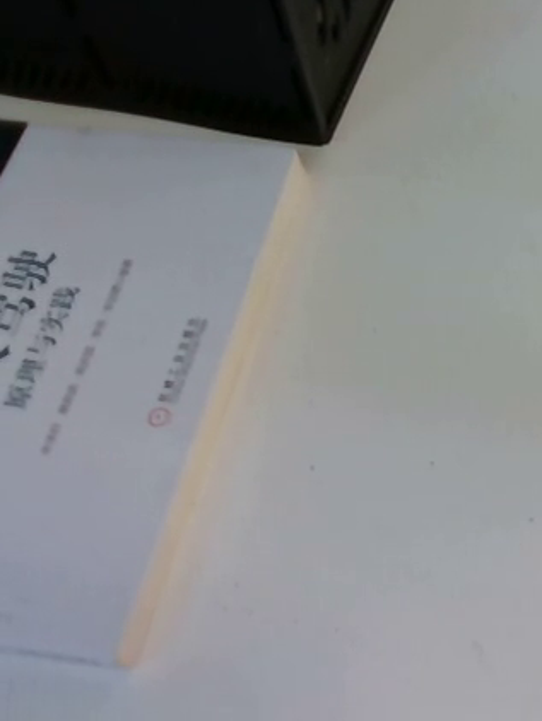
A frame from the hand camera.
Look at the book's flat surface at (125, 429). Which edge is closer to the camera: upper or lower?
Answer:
Lower.
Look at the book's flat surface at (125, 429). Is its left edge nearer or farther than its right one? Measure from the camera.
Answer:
Farther.
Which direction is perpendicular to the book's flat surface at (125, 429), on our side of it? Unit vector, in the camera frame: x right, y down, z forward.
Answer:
(-0.17, -0.50, -0.85)
